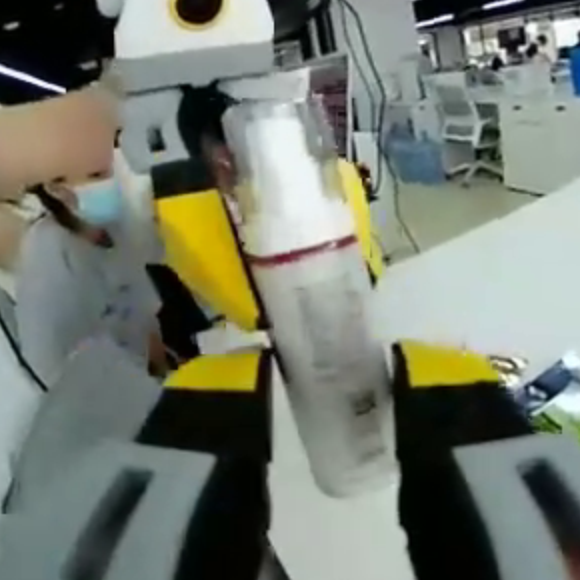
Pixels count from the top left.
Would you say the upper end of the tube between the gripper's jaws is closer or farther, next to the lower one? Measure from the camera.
closer
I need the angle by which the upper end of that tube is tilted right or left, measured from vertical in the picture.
14 deg left
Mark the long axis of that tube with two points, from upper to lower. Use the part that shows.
(267, 97) and (365, 492)
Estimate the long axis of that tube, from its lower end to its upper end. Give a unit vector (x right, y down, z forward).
x=-0.23, y=-0.95, z=-0.23
